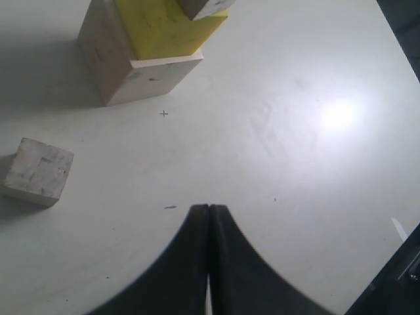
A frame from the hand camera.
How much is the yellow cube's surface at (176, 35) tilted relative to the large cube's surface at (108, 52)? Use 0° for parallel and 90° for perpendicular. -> 88°
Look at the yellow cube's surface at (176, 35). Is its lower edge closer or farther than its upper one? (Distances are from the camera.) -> farther
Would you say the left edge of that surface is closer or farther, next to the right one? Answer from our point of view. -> closer
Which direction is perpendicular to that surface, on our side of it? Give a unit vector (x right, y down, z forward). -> (0.39, 0.92, -0.06)
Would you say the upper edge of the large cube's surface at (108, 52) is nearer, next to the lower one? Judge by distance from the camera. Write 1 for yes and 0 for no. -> 1
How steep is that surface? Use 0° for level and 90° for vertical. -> 89°
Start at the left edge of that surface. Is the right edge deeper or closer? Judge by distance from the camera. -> closer
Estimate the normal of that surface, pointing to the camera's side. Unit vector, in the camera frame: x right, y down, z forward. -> (-0.73, 0.30, -0.61)
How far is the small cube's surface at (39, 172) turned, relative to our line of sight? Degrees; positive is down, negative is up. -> -14
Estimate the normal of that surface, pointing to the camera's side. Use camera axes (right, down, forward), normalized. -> (0.53, -0.28, -0.80)
